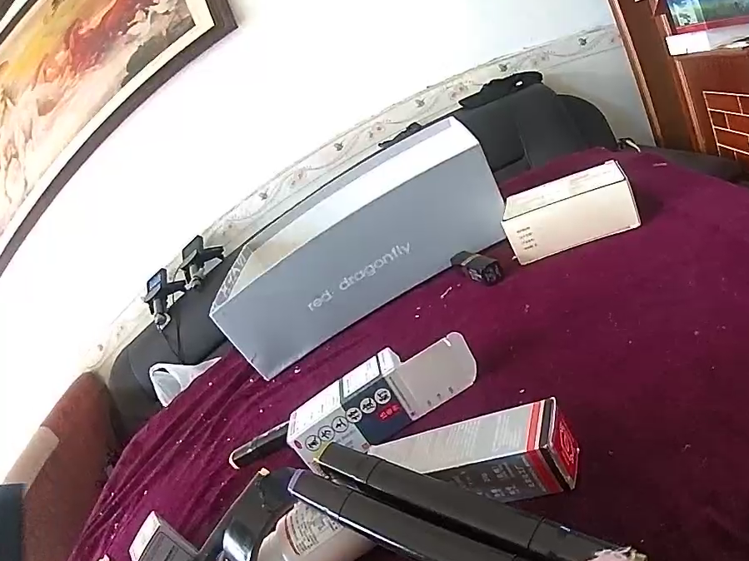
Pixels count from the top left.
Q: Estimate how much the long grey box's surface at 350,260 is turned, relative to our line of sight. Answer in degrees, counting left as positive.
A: 0
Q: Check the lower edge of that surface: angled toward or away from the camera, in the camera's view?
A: away
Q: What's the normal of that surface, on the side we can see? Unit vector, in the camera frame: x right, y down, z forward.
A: (0.04, 0.45, -0.89)
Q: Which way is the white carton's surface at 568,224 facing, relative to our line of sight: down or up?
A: down
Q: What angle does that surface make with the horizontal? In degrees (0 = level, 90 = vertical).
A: 88°
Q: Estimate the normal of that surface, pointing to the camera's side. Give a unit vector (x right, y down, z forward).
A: (-0.29, 0.39, -0.87)
